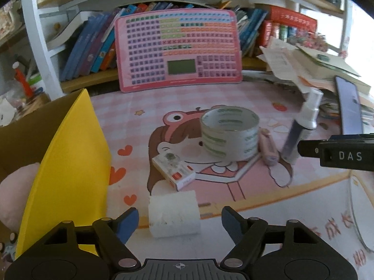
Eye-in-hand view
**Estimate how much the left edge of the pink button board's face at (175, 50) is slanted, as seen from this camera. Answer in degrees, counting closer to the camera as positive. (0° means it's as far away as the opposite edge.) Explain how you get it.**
Normal (right, down, forward): (0.11, 0.28, -0.95)
Result: 3

